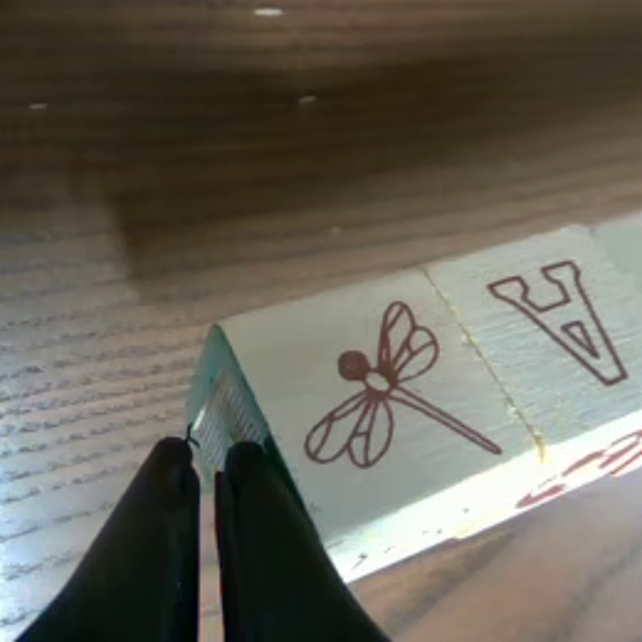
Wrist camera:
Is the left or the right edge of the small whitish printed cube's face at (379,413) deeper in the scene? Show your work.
Normal (right, down, forward): x=0.26, y=-0.52, z=-0.81
Result: The right edge

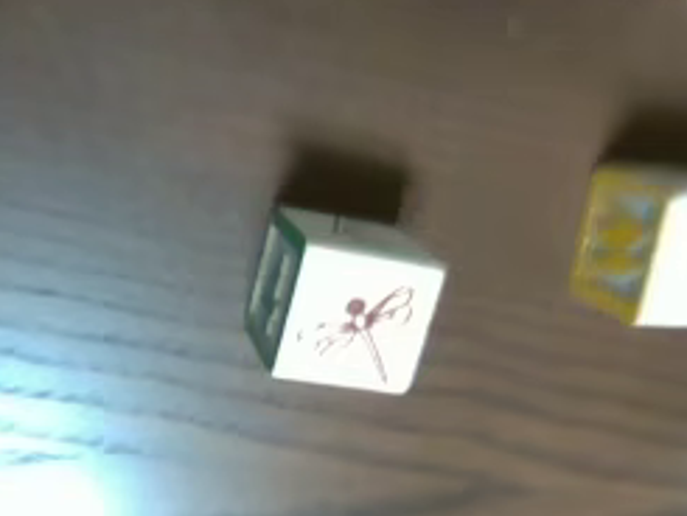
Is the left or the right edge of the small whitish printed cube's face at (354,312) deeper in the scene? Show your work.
Normal (right, down, forward): x=0.26, y=0.31, z=-0.92
Result: The right edge

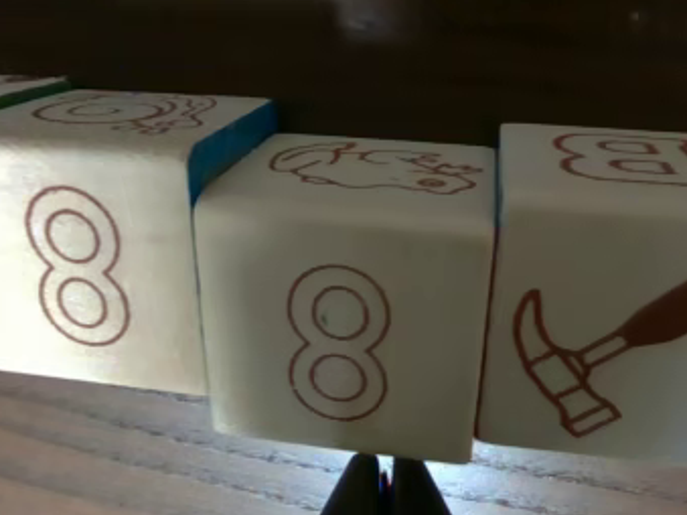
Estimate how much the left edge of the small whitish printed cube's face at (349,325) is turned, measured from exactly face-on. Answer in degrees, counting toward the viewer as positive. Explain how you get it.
Normal (right, down, forward): x=-0.19, y=0.39, z=-0.90
Result: -12

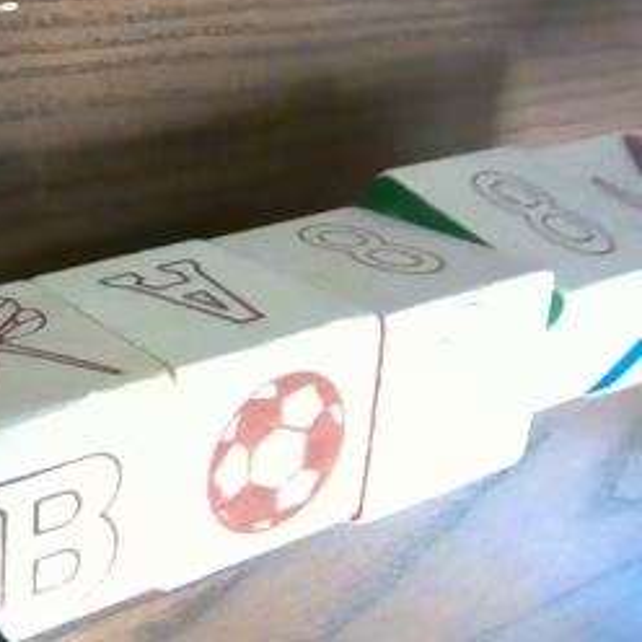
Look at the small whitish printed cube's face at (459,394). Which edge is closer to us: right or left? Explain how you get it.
Normal (right, down, forward): x=0.76, y=0.30, z=-0.57
Result: The left edge

